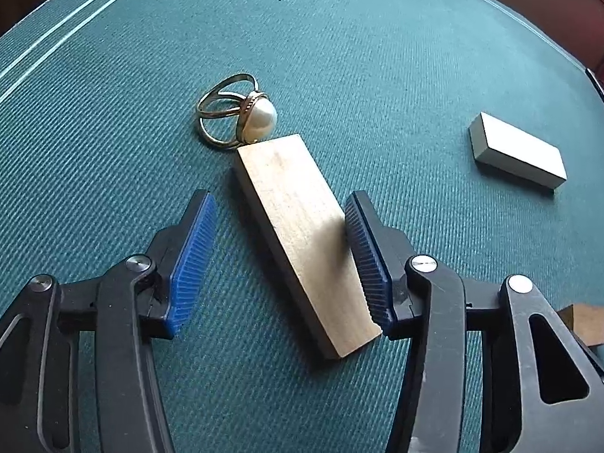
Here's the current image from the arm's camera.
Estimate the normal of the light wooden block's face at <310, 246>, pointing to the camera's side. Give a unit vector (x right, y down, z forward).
[0.29, -0.34, -0.89]
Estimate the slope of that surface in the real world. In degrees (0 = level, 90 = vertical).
2 degrees
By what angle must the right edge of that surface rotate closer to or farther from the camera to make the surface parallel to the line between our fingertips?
turn it closer to the camera by 13 degrees
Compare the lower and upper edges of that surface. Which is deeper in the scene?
upper
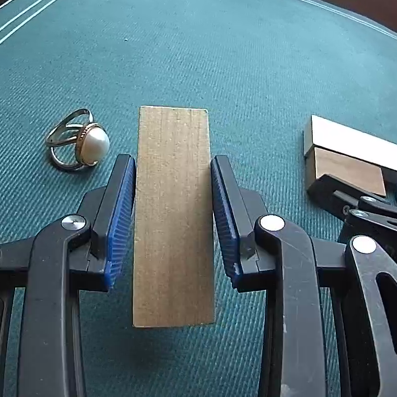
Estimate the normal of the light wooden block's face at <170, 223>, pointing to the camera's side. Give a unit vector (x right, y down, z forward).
[0.21, -0.29, -0.94]
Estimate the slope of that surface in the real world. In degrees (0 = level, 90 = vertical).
14 degrees
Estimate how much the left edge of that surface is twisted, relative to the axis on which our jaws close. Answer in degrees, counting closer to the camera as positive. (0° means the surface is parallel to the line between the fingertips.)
6
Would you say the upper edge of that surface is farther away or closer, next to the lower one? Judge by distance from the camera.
farther away
